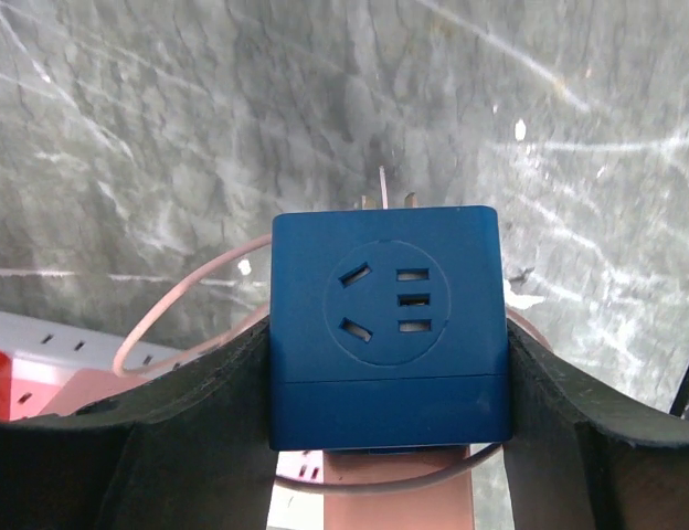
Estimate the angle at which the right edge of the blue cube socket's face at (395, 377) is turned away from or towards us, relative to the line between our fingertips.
0°.
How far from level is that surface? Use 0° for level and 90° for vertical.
37°.
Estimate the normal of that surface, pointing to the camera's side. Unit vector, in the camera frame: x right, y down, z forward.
x=-0.15, y=-0.23, z=-0.96
